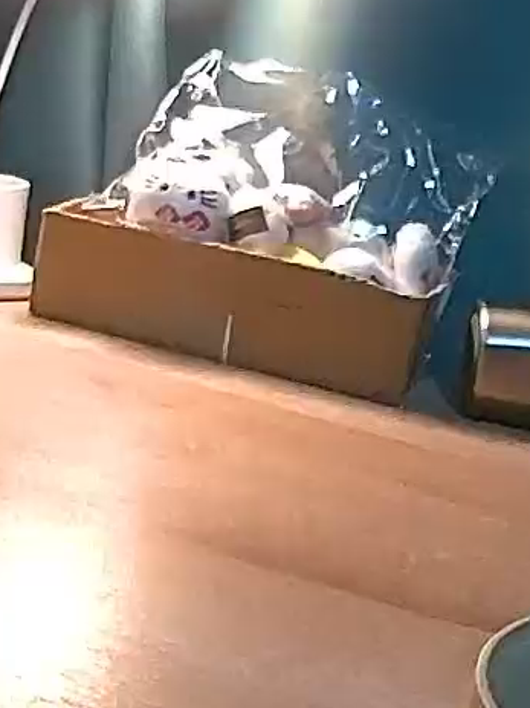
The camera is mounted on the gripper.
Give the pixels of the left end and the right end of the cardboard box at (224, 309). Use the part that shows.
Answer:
(29, 261) and (421, 362)
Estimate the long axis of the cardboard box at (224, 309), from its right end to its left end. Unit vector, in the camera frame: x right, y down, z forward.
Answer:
(-0.93, -0.26, 0.26)
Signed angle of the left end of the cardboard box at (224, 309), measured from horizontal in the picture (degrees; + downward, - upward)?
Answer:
-14
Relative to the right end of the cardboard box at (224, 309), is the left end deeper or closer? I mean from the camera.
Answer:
Deeper
